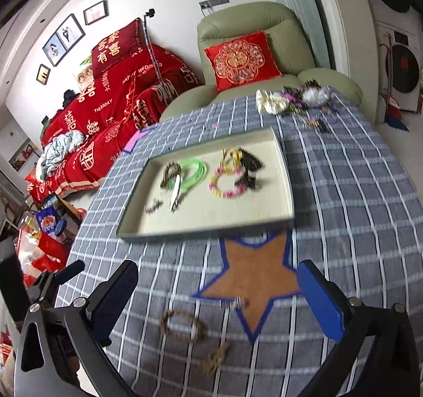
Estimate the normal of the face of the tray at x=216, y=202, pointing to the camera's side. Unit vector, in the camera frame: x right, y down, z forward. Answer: [-0.35, -0.60, -0.72]
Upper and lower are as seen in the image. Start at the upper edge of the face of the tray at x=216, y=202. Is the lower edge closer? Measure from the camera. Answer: yes
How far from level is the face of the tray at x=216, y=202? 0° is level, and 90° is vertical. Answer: 1°
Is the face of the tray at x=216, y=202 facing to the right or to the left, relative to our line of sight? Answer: left
